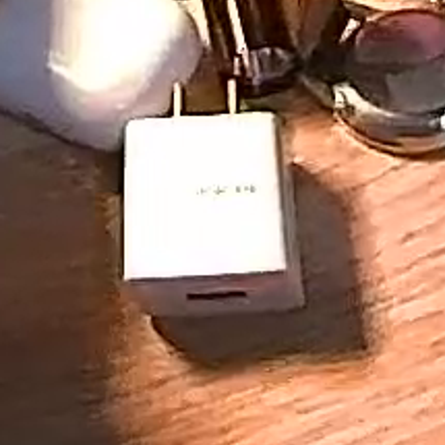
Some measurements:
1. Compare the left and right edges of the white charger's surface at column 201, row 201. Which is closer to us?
right
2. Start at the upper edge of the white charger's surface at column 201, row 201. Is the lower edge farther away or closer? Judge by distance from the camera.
closer
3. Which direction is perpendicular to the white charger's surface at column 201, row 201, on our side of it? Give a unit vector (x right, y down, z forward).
x=-0.16, y=-0.46, z=-0.88
